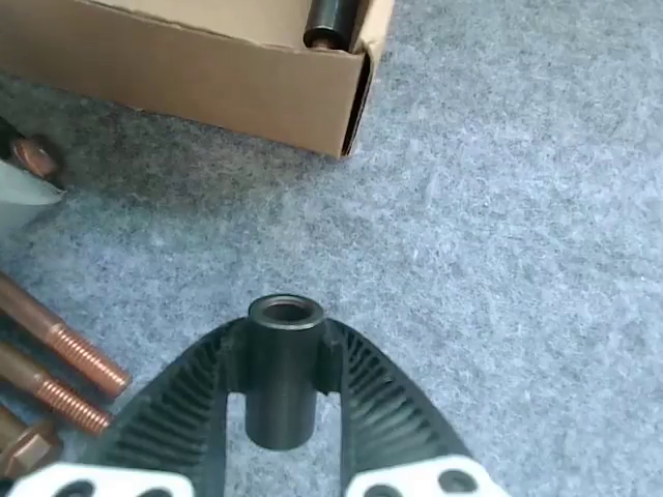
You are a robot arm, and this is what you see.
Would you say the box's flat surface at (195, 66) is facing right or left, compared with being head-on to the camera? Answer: left
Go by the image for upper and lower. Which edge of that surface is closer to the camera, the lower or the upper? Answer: the upper edge
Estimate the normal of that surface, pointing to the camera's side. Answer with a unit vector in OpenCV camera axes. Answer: (-0.23, 0.95, -0.24)
